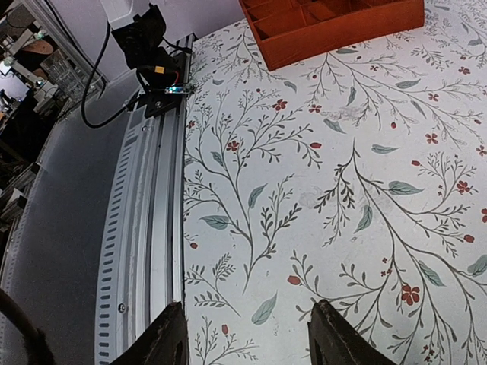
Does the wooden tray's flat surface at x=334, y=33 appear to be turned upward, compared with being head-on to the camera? No
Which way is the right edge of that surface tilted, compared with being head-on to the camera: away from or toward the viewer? Away from the viewer
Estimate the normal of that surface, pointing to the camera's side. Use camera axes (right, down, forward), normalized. [0.12, 0.81, -0.57]
